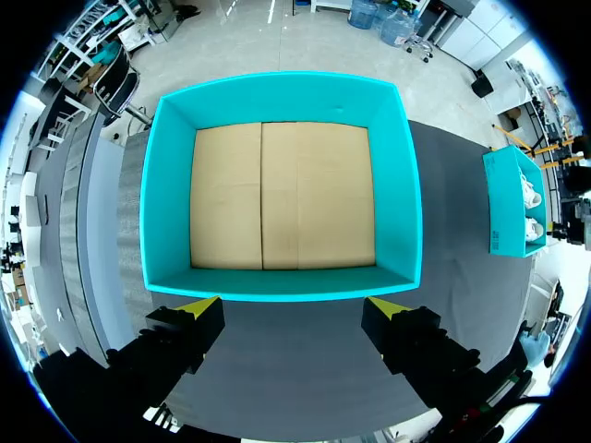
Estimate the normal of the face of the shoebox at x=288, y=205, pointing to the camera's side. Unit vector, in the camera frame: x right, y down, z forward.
(0.03, -0.03, -1.00)
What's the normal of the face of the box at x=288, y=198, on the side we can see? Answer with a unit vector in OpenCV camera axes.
(0.03, -0.03, -1.00)
